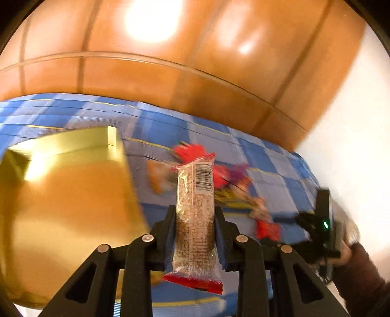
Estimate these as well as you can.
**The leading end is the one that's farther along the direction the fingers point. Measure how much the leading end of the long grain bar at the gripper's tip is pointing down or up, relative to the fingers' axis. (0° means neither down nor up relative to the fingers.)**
up by 46°

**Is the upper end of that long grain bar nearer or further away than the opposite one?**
further away

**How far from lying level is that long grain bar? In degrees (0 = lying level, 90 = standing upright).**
14°

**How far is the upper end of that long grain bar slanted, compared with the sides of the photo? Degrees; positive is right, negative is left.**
1

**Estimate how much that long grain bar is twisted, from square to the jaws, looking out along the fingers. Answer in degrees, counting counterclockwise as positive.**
-1

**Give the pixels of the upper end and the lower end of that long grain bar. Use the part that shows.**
(196,153) and (193,295)

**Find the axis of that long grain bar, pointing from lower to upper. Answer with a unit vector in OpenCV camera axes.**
(0.01, -0.84, 0.54)

